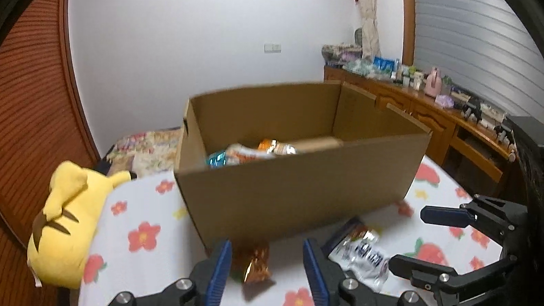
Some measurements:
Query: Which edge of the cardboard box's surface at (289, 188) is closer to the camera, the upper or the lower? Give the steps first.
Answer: Normal (right, down, forward): x=0.29, y=0.53, z=-0.79
Result: Upper
